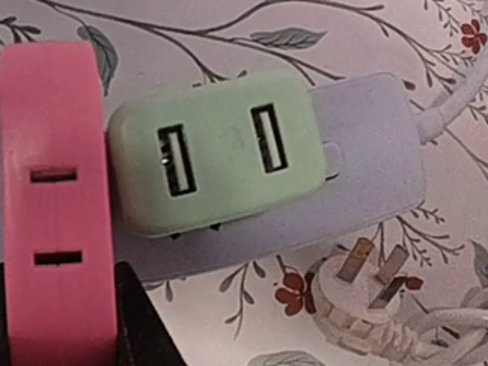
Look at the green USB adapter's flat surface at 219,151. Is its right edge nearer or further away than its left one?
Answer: further away
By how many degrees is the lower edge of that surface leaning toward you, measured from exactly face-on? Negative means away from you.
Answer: 6
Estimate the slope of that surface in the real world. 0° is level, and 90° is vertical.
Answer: 7 degrees
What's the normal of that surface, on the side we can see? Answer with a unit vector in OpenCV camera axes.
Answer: [0.22, -0.04, -0.98]
